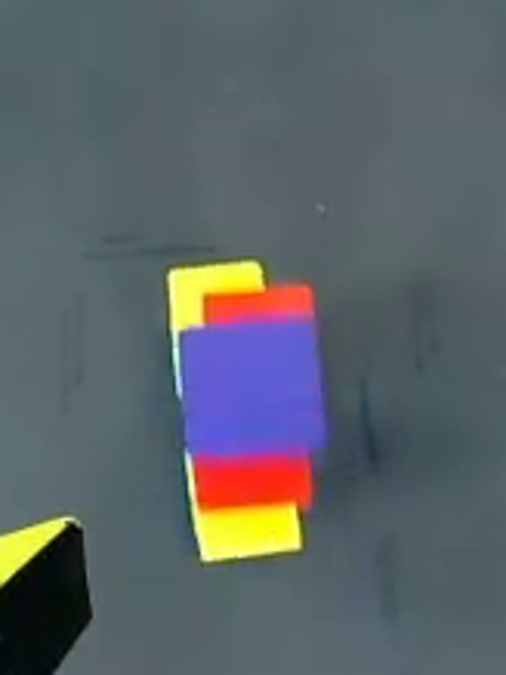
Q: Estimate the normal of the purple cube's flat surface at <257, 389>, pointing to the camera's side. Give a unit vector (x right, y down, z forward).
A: [-0.03, -0.23, -0.97]
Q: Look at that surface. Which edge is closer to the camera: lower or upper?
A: Lower.
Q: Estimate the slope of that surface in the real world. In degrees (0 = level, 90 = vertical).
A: 4 deg.
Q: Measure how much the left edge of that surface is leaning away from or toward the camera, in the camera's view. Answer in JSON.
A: {"direction": "away", "degrees": 1}
